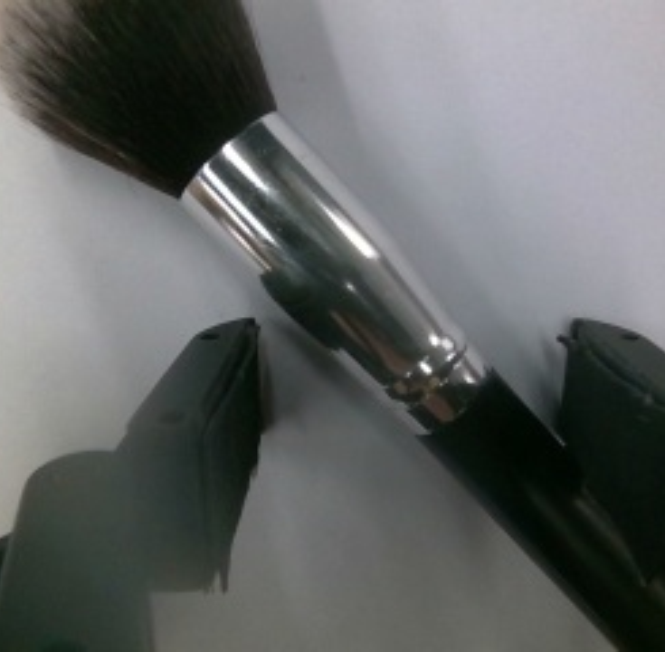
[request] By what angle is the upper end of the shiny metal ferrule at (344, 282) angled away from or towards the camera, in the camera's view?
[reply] towards by 7 degrees
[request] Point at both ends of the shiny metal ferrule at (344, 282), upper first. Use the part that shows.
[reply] (226, 145) and (457, 414)
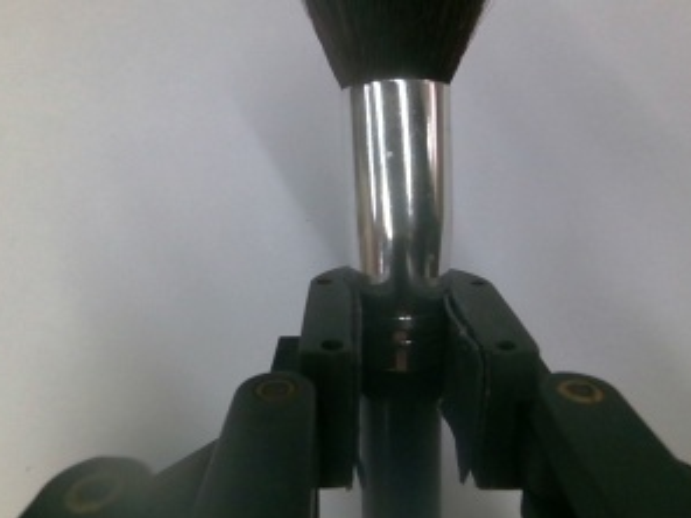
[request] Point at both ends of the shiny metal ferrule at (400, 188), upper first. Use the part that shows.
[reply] (399, 79) and (402, 290)
